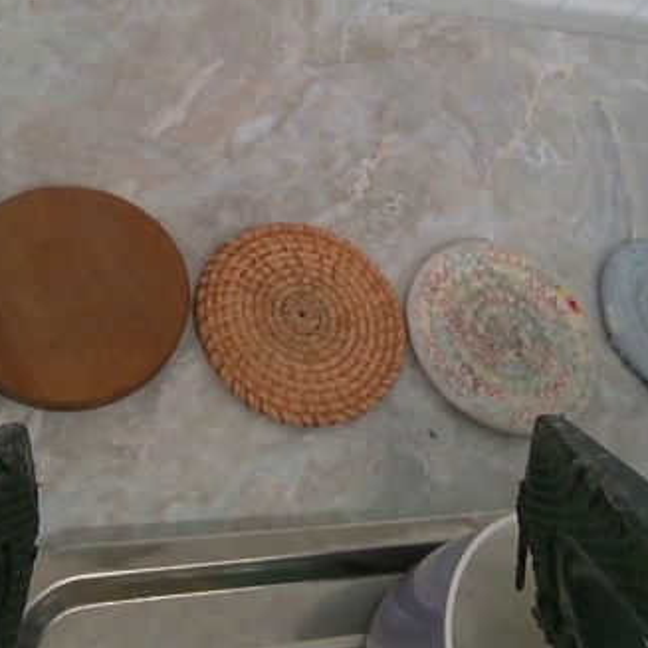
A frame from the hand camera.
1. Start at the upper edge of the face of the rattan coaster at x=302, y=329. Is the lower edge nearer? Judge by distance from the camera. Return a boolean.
True
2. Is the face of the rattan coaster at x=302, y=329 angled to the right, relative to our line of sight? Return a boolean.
True
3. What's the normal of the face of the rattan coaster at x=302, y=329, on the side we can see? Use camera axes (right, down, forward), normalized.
x=0.33, y=-0.42, z=-0.85
